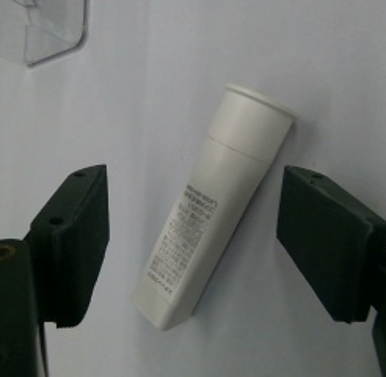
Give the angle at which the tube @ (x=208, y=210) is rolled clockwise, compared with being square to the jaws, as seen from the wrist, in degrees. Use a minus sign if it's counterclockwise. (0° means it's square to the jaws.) 26
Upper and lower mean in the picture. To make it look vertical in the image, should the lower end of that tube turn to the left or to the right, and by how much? turn it 29 deg right
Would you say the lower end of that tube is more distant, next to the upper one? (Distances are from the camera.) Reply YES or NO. YES
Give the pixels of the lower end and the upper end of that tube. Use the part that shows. (x=146, y=321) and (x=270, y=100)
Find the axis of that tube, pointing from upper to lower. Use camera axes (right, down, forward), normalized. (-0.45, 0.86, 0.24)
